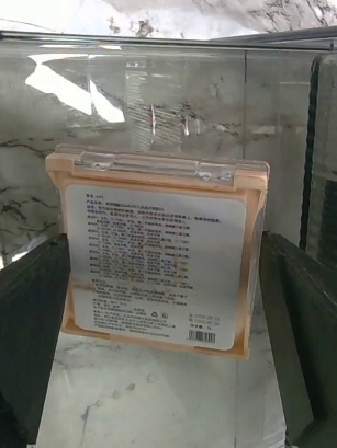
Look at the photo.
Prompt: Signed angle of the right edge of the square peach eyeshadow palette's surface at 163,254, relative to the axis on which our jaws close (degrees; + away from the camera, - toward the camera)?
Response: -6

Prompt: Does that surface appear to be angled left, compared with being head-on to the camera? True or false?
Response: true

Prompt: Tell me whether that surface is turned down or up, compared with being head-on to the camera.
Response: down

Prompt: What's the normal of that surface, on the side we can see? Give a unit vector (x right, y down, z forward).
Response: [-0.14, 0.45, -0.88]

